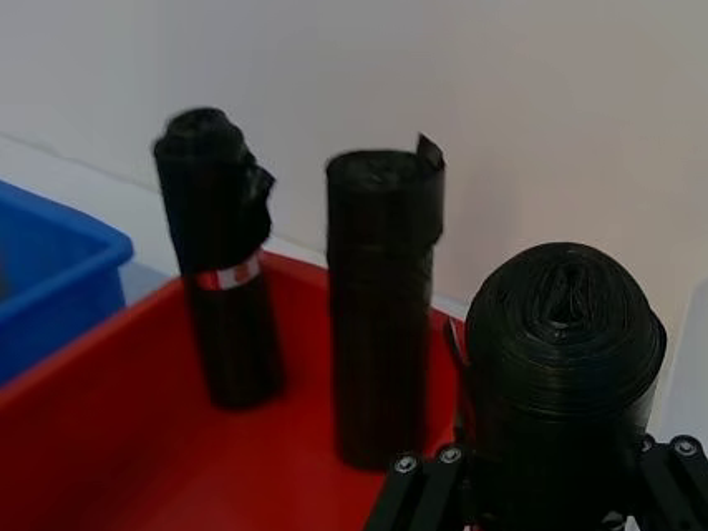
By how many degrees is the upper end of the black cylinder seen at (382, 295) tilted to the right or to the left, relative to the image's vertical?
Right by 2 deg.
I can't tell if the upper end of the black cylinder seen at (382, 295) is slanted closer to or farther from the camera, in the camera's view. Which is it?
Closer.
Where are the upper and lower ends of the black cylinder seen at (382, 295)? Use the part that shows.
(388, 134) and (377, 468)
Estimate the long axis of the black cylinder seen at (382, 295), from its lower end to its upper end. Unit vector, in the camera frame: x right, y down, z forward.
[0.00, -0.83, -0.56]
